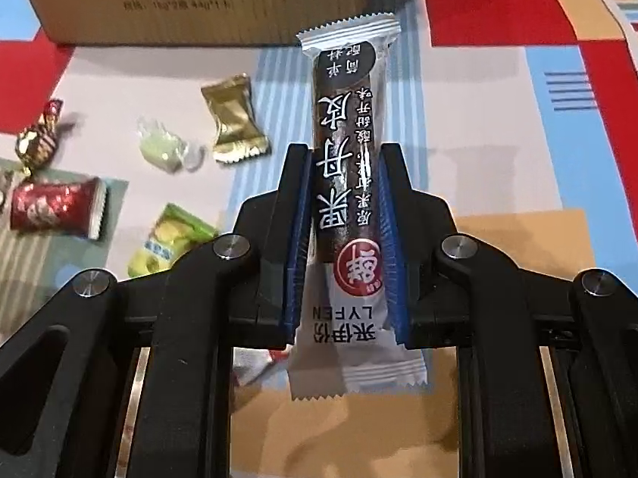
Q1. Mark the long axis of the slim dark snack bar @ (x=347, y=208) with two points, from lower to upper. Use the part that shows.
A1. (x=351, y=398) and (x=342, y=14)

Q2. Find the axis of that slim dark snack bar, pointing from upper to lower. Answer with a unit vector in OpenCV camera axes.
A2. x=0.00, y=0.97, z=-0.24

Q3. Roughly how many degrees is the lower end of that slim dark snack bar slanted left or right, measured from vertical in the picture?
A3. 1° right.

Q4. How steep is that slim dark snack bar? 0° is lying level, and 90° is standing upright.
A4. 7°.

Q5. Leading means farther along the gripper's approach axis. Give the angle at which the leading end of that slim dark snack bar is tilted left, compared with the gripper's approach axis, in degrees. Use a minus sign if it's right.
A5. 1

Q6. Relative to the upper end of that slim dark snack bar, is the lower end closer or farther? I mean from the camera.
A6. Closer.

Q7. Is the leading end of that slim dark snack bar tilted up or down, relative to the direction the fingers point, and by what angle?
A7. 36° up.

